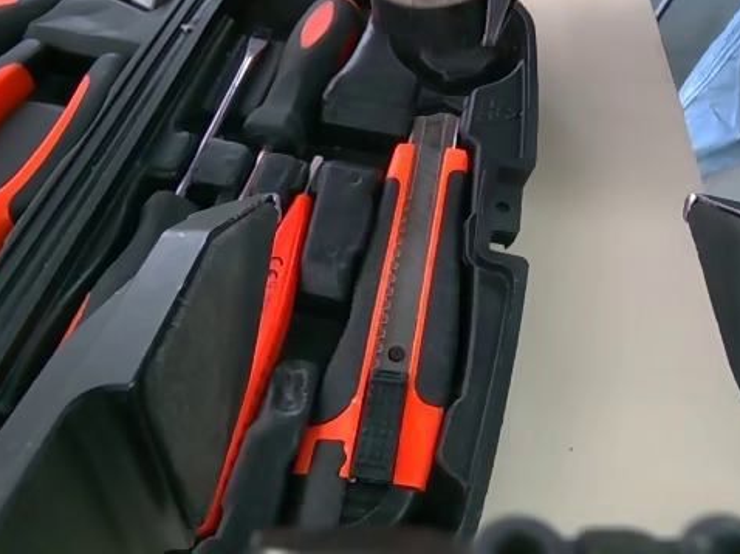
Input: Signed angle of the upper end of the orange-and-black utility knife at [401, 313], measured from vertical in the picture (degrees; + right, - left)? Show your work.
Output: Ends: upper [445, 114]; lower [352, 538]
Result: 12
